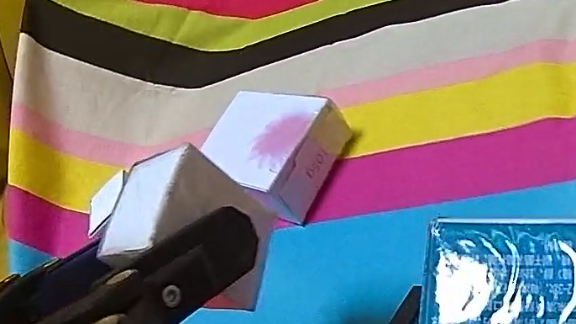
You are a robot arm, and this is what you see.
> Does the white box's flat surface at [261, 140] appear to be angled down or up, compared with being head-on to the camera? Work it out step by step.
Normal (right, down, forward): x=-0.54, y=-0.60, z=-0.60
Result: Up
